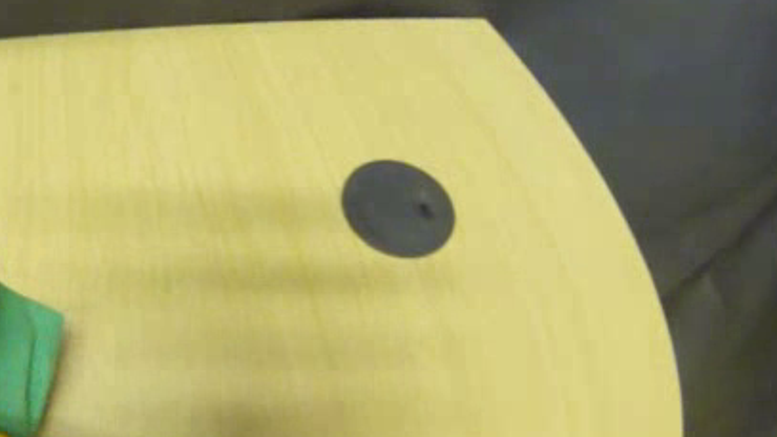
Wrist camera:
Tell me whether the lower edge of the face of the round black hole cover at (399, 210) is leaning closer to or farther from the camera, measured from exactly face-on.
Closer.
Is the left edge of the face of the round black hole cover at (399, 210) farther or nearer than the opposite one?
Nearer.
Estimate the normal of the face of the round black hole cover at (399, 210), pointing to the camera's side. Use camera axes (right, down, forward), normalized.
x=0.33, y=-0.59, z=-0.74
